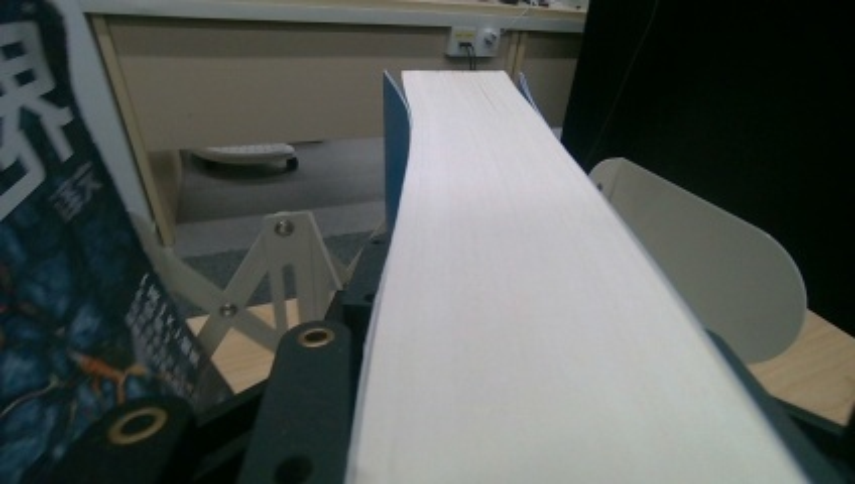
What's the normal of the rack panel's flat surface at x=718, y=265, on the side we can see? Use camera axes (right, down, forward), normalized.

(-0.91, 0.14, -0.38)

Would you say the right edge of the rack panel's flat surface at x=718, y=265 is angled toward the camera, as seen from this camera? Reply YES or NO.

YES

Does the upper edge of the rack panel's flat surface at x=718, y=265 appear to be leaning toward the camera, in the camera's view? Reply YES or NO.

YES

